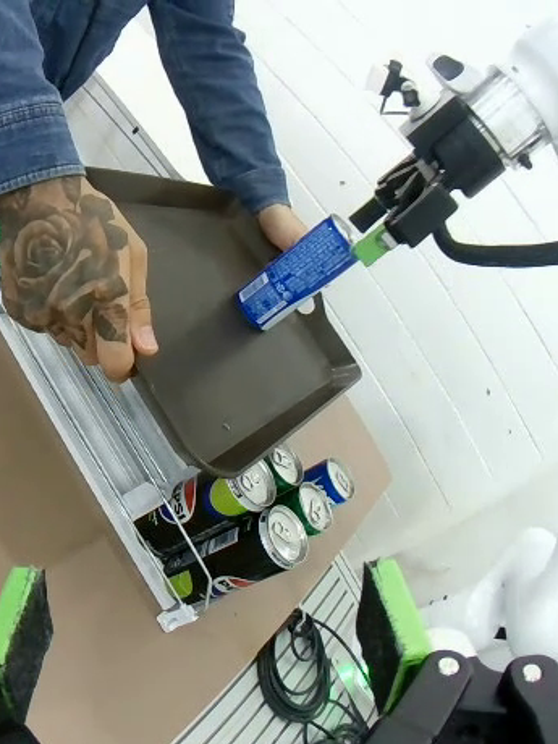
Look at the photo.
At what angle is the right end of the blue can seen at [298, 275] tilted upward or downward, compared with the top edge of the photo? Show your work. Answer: Ends: right [352, 234]; left [244, 316]
Result: 37 deg up.
